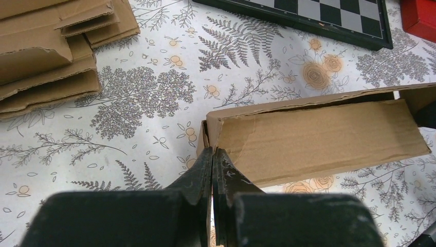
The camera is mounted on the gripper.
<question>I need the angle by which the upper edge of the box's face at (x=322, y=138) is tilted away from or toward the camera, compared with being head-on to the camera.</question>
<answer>away from the camera by 12°</answer>
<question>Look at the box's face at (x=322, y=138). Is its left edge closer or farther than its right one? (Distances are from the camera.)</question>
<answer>closer</answer>
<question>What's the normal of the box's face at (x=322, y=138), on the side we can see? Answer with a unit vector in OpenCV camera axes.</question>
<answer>x=0.13, y=-0.23, z=-0.96</answer>
